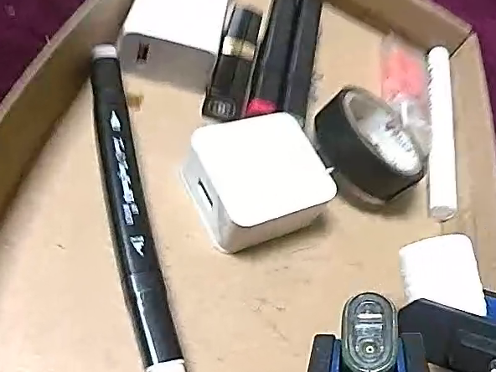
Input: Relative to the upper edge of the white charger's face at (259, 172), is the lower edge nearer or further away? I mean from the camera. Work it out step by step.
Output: Normal (right, down, forward): [0.34, -0.52, -0.79]
Result: Nearer.
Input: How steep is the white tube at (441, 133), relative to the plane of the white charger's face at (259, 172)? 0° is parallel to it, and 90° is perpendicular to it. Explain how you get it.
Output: Ends: upper (438, 46); lower (443, 220)
Axis, lower to upper (right, down, forward): [0.22, -0.77, 0.60]
Other normal: [0.34, -0.52, -0.79]
Result: 0°.
